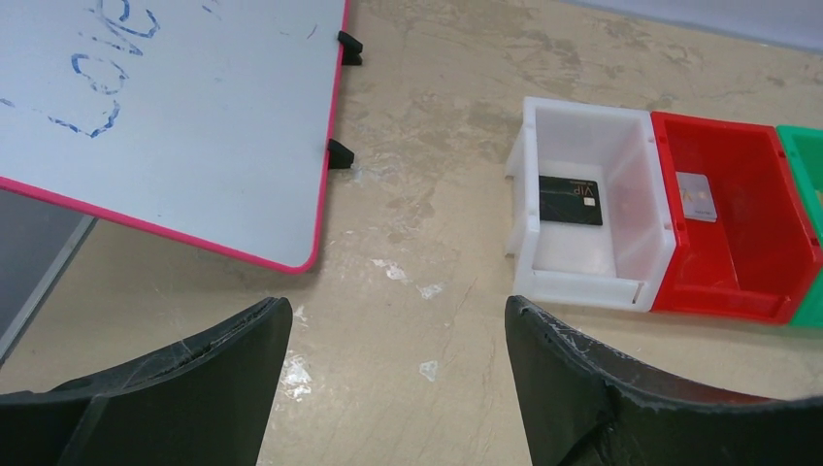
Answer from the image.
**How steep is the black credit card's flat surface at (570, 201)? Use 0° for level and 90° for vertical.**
1°

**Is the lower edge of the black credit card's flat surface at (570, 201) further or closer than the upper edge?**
Closer

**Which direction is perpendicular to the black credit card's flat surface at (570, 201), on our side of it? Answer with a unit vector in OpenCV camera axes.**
x=0.06, y=-0.42, z=-0.90

